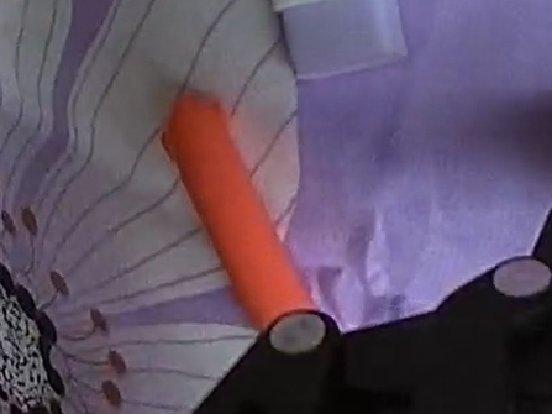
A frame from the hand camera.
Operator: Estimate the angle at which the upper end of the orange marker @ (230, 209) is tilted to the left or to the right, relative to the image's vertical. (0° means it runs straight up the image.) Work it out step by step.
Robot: Ends: upper (184, 91); lower (287, 323)
Result: 24° left.
